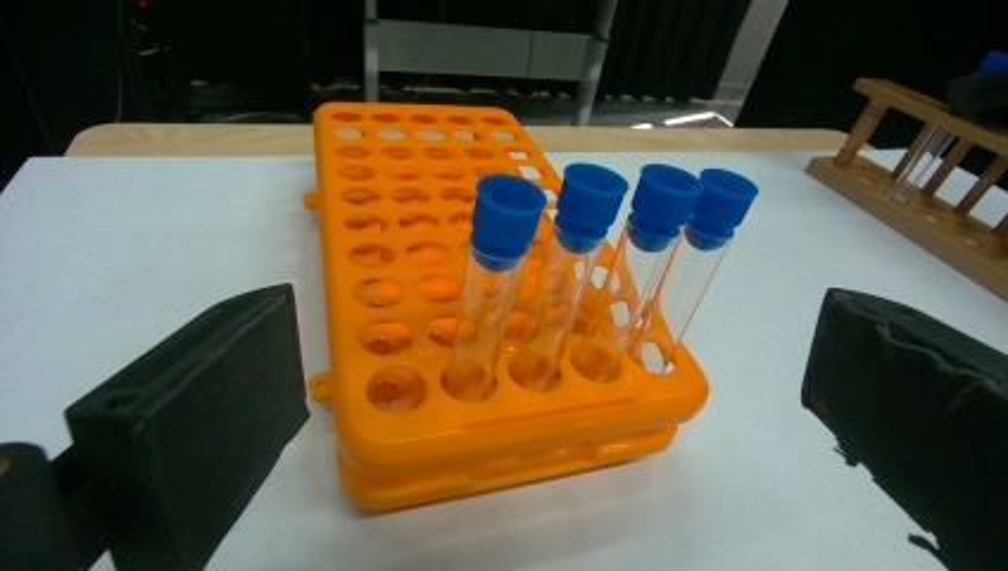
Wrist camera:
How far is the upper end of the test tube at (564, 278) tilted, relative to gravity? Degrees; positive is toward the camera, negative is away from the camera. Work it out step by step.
Ends: upper (601, 167); lower (527, 387)
Axis, lower to upper (right, down, forward): (0.18, -0.74, -0.65)
Up: (0.15, -0.76, -0.63)
Result: 1
